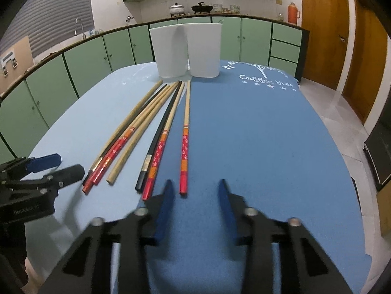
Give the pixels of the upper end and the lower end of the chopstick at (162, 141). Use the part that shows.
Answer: (184, 83) and (145, 200)
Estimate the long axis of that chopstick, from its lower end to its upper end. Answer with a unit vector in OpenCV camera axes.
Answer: x=0.08, y=-0.73, z=0.68
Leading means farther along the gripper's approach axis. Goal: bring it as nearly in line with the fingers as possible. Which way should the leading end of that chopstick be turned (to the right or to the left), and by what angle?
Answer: turn it to the left by 6 deg
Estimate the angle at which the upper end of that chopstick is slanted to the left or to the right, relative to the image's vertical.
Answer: to the right by 18 deg
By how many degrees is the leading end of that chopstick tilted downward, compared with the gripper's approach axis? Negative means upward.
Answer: -32
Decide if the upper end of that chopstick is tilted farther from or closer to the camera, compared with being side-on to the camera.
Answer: farther from the camera
